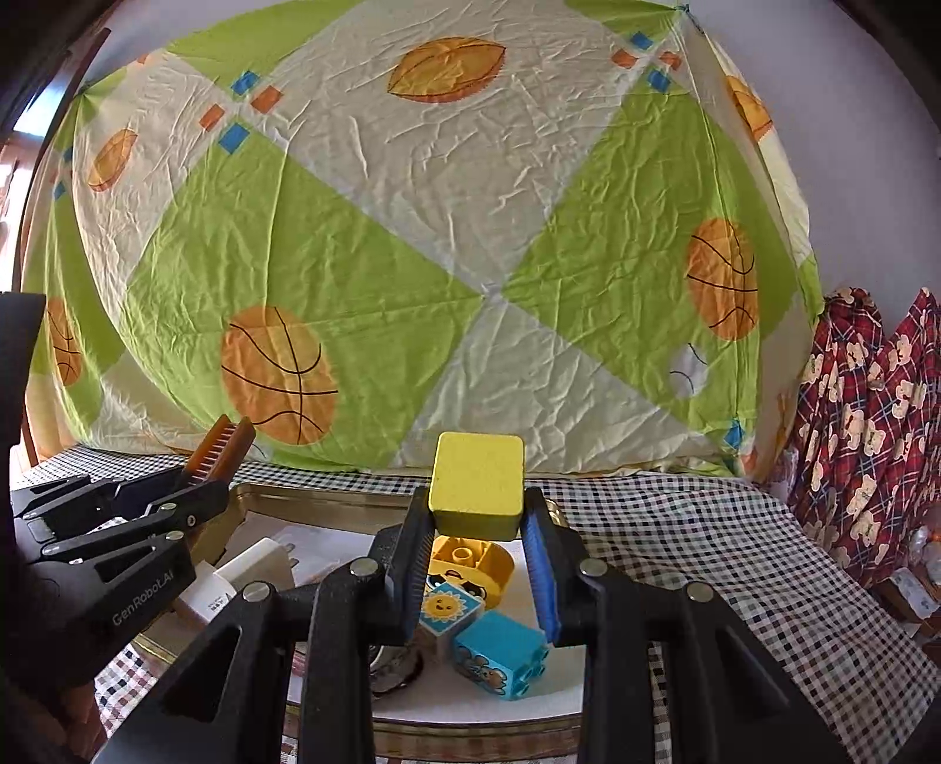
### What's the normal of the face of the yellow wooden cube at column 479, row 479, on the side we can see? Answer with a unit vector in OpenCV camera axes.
(-0.04, -0.63, -0.78)

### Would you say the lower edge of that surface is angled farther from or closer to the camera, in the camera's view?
closer

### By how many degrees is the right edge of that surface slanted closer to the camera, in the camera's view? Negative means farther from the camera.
1

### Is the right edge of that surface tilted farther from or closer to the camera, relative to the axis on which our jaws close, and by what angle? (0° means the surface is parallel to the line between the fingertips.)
closer by 2 degrees

